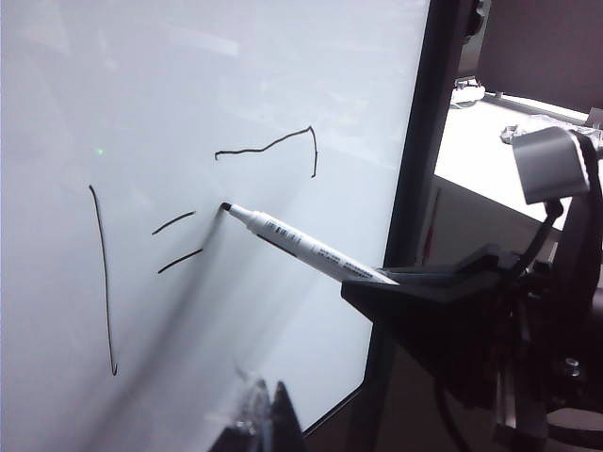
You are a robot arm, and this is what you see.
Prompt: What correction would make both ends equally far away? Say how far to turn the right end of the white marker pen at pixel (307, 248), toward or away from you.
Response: turn it away from me by 14°

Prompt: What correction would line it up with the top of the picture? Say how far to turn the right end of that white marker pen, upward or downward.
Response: turn it upward by 26°

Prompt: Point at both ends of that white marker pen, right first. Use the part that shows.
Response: (393, 291) and (221, 205)

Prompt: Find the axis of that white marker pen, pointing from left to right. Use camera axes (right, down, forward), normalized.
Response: (0.87, 0.42, -0.27)

